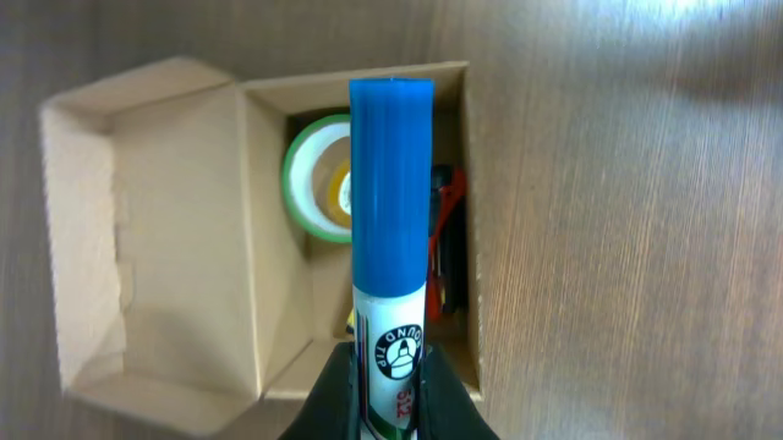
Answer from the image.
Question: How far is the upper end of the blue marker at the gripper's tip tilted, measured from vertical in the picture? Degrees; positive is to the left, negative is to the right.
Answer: -1

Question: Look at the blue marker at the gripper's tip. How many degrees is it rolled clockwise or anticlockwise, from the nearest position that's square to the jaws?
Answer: Clockwise by 1 degree

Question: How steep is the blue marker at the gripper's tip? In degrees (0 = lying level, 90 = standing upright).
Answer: 10 degrees

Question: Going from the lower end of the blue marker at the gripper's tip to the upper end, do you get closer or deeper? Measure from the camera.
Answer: Closer

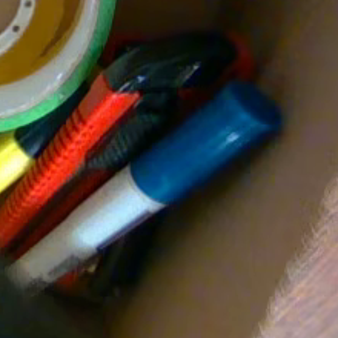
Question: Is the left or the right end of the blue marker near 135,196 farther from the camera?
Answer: Left

